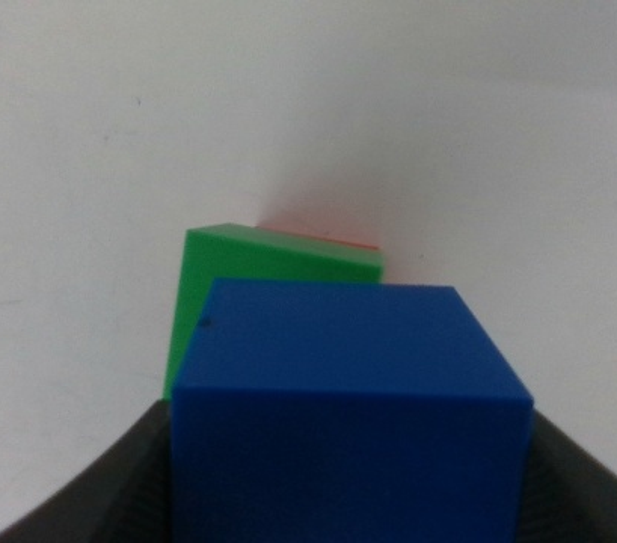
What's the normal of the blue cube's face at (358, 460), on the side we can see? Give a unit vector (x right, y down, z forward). x=0.07, y=0.18, z=-0.98
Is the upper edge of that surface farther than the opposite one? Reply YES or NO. NO
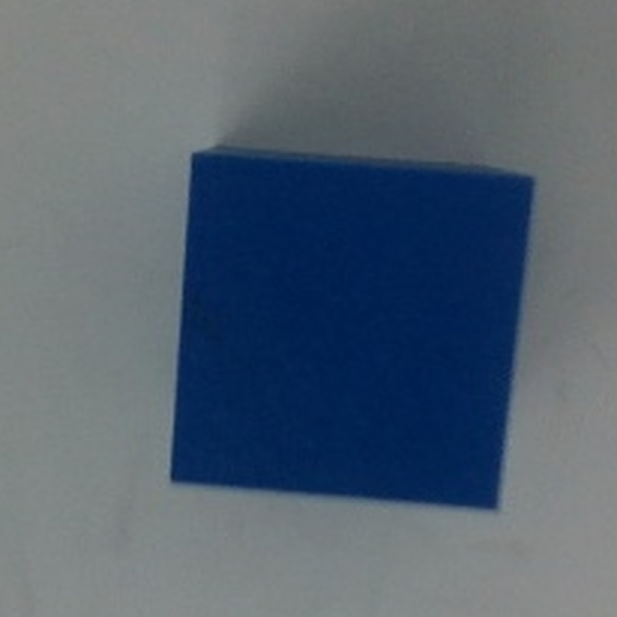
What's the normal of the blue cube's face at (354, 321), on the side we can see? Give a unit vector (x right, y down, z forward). x=0.02, y=0.06, z=-1.00
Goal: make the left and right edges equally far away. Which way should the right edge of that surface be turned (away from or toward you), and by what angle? Turn it 3 degrees toward me.
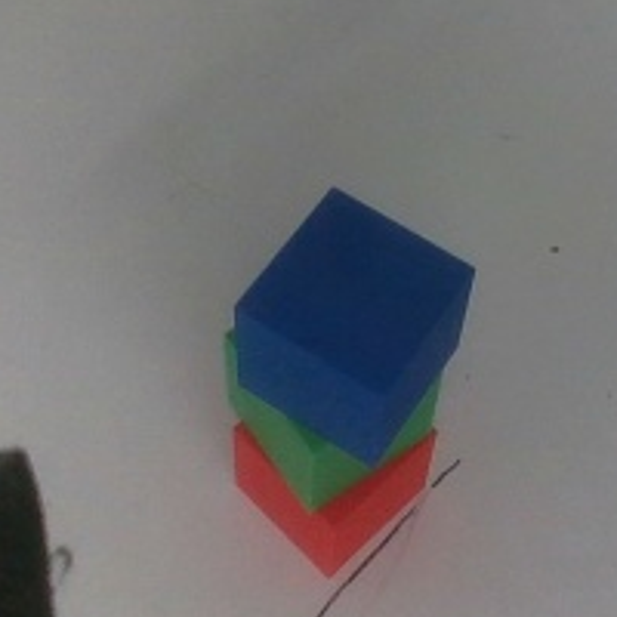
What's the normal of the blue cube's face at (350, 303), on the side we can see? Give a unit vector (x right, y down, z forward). x=-0.04, y=-0.43, z=-0.90
